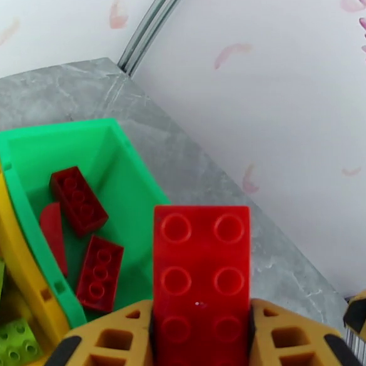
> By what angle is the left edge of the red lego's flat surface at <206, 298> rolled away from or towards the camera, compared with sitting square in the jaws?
2 degrees away
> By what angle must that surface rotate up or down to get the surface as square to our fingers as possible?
Turn it 39 degrees down
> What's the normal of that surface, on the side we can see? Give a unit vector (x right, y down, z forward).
[-0.09, -0.21, -0.97]
